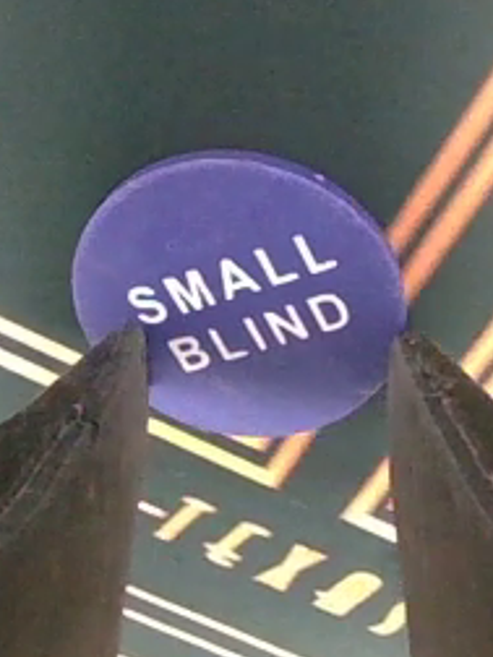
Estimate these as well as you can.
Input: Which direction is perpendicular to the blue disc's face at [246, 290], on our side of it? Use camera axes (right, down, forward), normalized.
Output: [-0.15, 0.56, -0.81]
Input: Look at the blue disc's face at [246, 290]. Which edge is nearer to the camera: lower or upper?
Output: The upper edge.
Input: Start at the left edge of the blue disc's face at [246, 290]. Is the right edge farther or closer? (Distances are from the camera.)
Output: Closer.
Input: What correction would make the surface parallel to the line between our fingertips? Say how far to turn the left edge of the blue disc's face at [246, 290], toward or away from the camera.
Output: Turn it 7° toward the camera.
